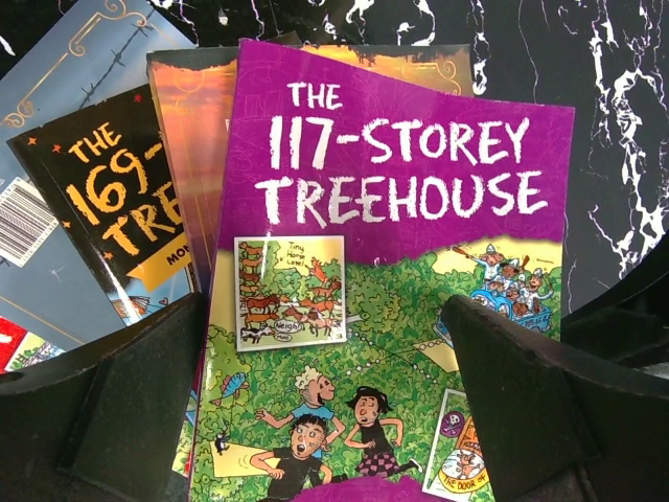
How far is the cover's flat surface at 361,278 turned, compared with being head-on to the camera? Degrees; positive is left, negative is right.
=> -15
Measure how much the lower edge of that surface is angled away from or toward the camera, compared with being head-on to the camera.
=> 4 deg away from the camera
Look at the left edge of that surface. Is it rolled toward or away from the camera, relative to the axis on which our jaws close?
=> Toward the camera
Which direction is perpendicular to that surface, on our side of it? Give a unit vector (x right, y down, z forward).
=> [0.19, -0.01, -0.98]
